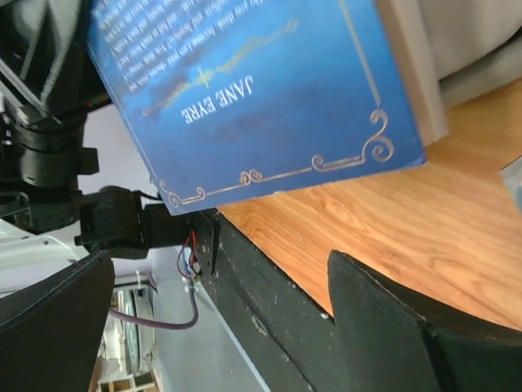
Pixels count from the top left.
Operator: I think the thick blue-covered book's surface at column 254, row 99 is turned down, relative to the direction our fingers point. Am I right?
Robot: No
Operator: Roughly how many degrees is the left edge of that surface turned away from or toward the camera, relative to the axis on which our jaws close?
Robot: 36° away from the camera
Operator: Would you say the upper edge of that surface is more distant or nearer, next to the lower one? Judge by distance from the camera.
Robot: Nearer
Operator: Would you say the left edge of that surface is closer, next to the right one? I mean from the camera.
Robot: No
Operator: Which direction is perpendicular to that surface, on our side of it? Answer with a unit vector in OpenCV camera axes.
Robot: [-0.52, 0.46, -0.72]
